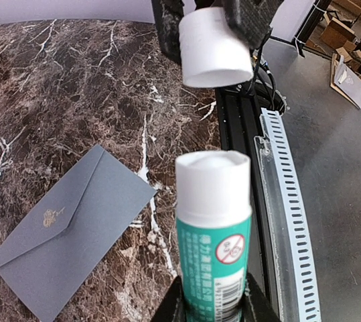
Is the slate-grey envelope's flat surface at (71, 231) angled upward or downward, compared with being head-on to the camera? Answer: Upward
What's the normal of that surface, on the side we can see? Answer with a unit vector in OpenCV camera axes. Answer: x=0.16, y=-0.49, z=-0.86
